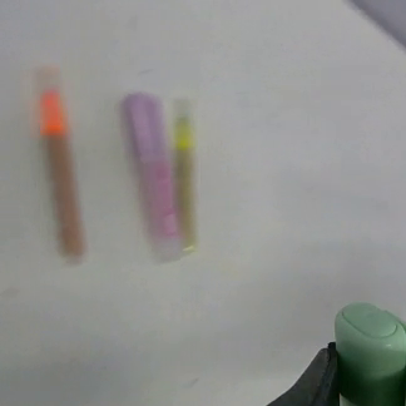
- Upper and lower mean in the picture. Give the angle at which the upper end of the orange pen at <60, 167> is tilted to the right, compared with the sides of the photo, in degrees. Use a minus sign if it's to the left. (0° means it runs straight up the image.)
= -9
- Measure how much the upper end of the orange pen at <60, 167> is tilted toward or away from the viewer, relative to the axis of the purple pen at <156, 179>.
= 6° away from the viewer
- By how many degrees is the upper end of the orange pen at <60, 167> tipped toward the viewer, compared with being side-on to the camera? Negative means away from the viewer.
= -10
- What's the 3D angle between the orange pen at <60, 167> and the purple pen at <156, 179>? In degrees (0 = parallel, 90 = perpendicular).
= 7°
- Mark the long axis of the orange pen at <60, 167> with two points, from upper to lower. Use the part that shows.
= <44, 67> and <74, 259>
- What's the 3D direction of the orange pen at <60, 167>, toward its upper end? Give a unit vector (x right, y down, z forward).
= x=-0.08, y=-0.99, z=0.11
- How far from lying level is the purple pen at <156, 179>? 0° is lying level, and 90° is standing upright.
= 3°
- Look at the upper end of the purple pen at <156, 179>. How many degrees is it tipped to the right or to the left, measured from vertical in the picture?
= 9° to the left
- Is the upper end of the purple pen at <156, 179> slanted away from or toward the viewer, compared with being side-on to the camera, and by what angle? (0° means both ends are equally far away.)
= 2° away from the viewer
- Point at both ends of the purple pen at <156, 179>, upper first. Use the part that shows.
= <142, 93> and <169, 259>
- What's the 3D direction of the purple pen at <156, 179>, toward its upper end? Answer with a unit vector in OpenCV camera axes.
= x=-0.10, y=-0.99, z=0.00
